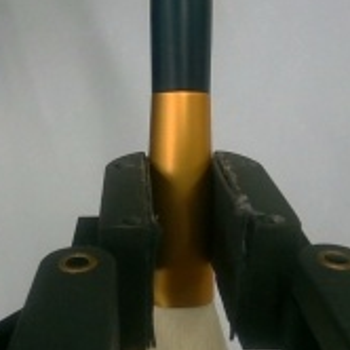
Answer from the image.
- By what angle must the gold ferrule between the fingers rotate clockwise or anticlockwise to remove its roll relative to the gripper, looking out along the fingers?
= turn it clockwise by 3 degrees
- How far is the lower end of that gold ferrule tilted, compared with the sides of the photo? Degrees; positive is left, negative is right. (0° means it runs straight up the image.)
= -2
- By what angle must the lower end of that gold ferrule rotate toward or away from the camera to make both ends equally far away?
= turn it toward the camera by 14 degrees
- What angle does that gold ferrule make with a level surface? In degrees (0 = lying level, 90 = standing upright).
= 38 degrees
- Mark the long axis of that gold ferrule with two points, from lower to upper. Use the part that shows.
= [186, 306] and [180, 91]
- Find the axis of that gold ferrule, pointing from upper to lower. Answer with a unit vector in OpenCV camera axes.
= [0.03, 0.98, 0.18]
